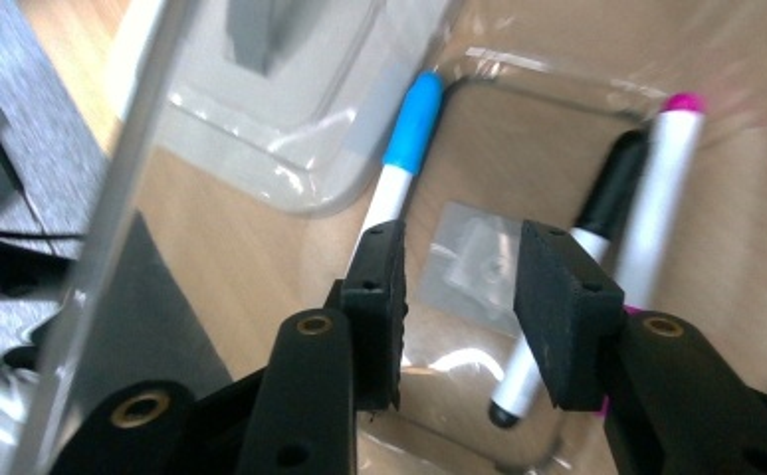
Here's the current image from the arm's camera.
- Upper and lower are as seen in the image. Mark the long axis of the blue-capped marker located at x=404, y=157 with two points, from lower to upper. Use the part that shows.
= x=375, y=237 and x=434, y=72
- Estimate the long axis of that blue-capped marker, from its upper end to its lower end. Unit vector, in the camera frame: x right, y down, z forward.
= [-0.33, 0.94, 0.08]
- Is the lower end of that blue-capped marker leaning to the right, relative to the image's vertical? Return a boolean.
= false
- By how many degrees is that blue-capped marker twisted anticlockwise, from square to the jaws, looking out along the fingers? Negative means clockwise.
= -20
